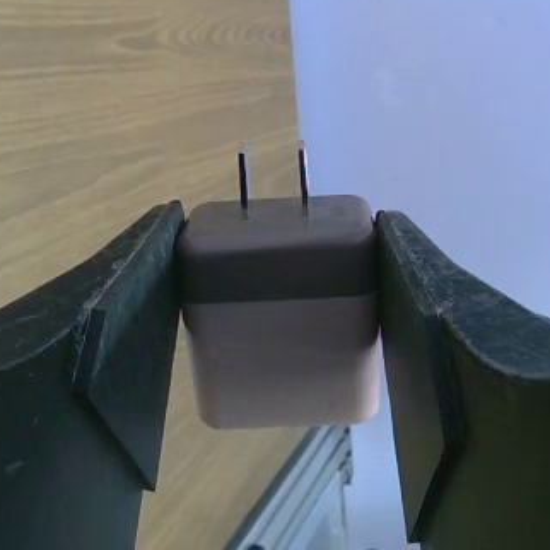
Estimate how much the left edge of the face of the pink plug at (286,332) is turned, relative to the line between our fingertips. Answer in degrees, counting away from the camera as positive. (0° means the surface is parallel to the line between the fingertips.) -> -1
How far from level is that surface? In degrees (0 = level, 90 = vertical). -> 68°
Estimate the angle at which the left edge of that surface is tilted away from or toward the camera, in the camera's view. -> 0°
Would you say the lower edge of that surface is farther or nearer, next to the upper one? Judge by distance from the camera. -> farther
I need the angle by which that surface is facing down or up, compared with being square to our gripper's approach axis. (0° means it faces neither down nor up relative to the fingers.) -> up by 30°
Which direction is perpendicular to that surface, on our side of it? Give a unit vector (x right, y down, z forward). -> [-0.02, 0.52, -0.86]
